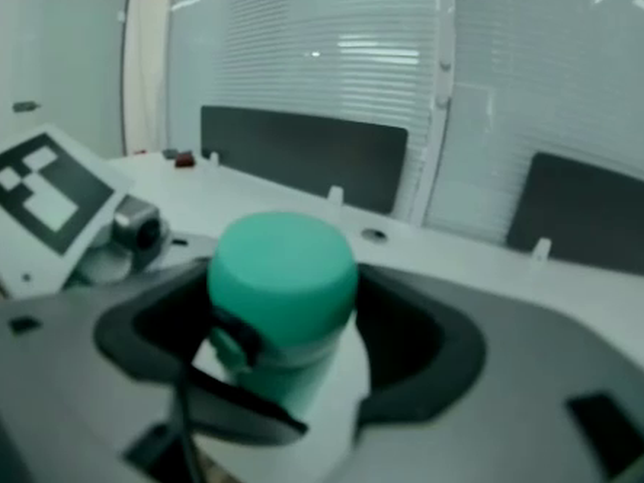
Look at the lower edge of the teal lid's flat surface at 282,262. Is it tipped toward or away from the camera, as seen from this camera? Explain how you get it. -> Normal (right, down, forward): (0.16, -0.70, -0.70)
Result: Toward
